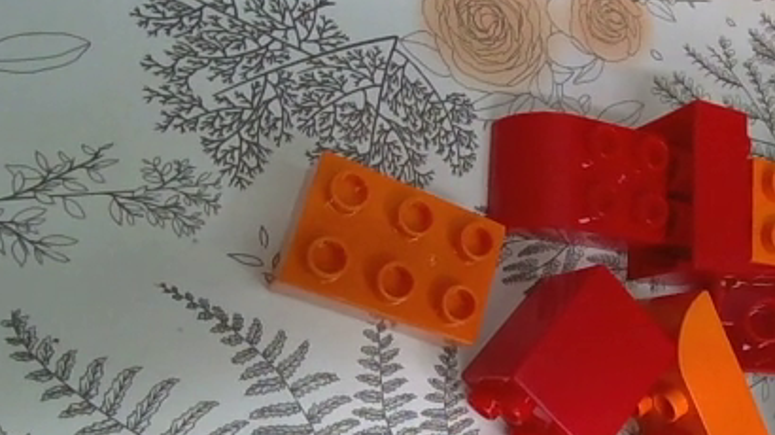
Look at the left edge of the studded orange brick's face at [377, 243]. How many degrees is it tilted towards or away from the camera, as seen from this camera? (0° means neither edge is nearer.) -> towards by 16 deg
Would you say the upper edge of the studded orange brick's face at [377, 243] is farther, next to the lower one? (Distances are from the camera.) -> yes
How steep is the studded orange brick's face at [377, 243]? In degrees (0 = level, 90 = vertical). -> 1 deg
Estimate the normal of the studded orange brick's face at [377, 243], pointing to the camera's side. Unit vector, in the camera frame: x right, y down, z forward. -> x=0.29, y=-0.20, z=-0.93
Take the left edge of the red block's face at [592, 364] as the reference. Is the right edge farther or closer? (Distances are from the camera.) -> farther
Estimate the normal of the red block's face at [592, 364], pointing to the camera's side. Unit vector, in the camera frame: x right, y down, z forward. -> x=0.27, y=-0.20, z=-0.94
